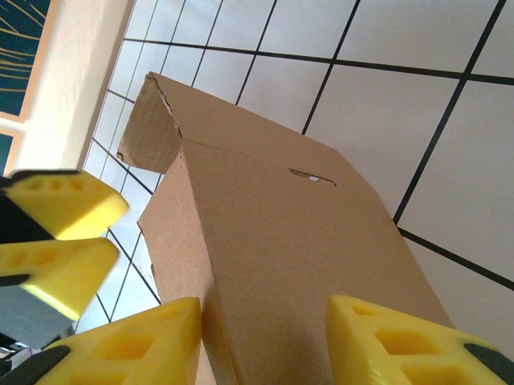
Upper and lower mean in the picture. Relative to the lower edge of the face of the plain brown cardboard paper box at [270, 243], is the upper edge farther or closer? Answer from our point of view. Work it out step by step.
Normal (right, down, forward): x=0.60, y=-0.58, z=-0.55
Result: farther

